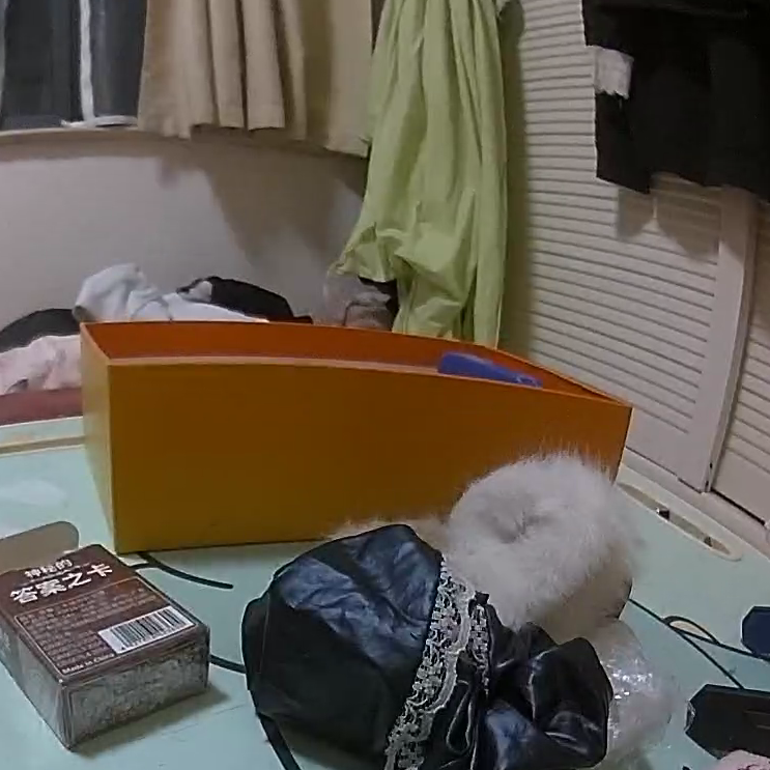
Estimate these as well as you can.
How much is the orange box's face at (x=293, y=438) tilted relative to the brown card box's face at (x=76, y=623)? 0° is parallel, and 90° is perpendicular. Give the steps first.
Normal (right, down, forward): (0.46, 0.25, -0.85)
Other normal: (0.13, -0.96, -0.25)
Result: 88 degrees
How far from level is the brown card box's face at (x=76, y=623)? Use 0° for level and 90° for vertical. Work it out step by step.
Normal (right, down, forward): (0.13, -0.96, -0.25)
Up: (0.14, -0.97, -0.18)
Result: 4 degrees
